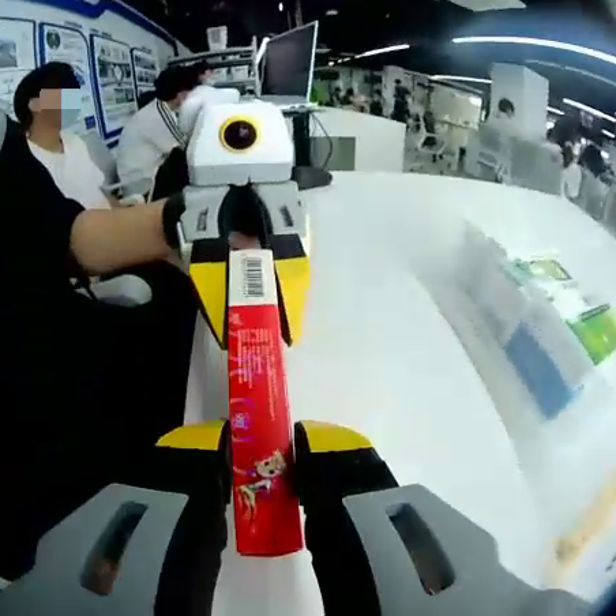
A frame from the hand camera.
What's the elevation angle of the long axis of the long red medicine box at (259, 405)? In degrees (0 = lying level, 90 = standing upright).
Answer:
10°
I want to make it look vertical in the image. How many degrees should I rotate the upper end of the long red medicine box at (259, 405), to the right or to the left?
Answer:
Turn it right by 3°
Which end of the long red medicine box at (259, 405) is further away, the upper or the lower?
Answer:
Upper
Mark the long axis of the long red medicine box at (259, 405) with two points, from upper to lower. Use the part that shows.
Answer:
(251, 250) and (268, 556)
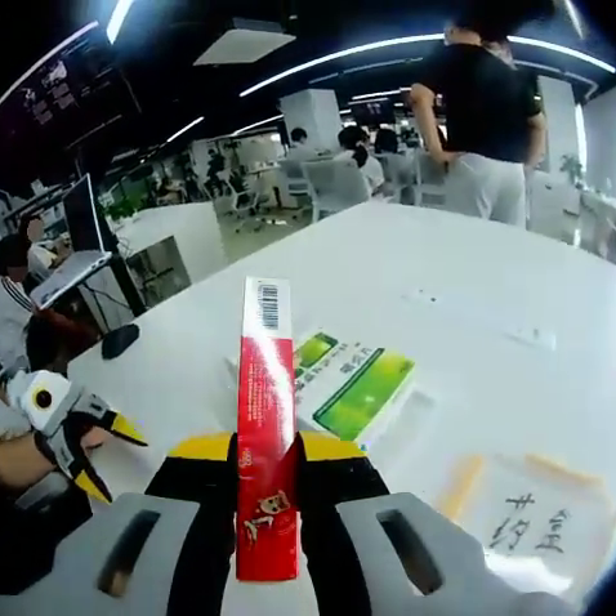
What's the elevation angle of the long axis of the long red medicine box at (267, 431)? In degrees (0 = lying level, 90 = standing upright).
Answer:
23°
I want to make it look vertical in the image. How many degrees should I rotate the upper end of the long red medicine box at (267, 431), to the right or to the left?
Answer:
0°
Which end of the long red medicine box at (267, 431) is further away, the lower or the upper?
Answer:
Upper
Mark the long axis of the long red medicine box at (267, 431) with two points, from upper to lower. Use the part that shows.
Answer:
(266, 277) and (267, 581)
